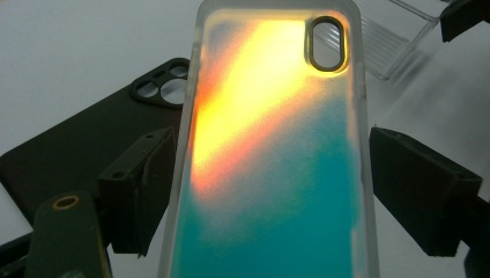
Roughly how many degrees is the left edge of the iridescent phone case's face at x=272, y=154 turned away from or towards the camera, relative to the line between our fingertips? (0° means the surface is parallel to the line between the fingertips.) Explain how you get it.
Normal (right, down, forward): x=-0.03, y=-0.28, z=-0.96
Line between the fingertips: x=1.00, y=0.00, z=0.00
Result: 2 deg away.
